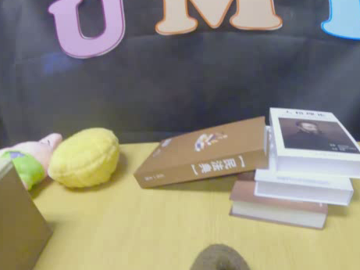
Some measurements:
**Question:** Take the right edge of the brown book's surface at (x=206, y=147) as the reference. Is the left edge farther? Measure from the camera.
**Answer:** yes

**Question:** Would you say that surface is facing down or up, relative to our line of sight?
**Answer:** up

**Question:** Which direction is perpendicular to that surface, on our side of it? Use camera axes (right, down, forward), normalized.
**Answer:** [-0.40, -0.87, -0.29]

